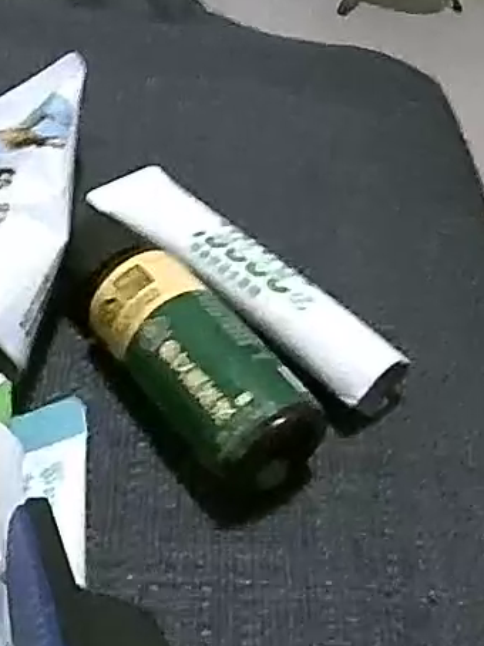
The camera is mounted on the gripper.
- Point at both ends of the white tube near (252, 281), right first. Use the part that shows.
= (392, 402) and (107, 166)
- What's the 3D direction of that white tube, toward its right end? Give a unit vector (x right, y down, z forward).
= [0.62, 0.53, -0.58]
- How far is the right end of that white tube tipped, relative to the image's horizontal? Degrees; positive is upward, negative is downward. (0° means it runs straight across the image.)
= -40
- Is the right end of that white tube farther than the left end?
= no
